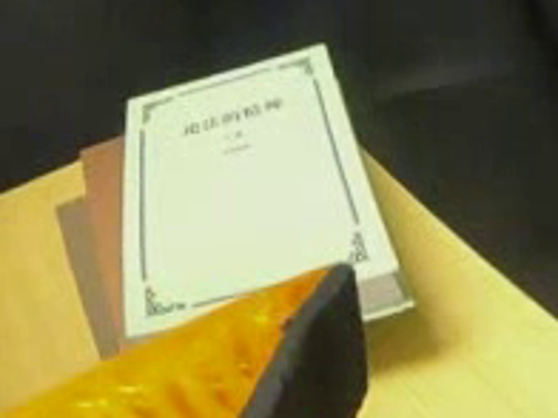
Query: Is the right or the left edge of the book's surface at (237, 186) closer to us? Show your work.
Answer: Normal (right, down, forward): (-0.40, -0.62, -0.68)
Result: Right
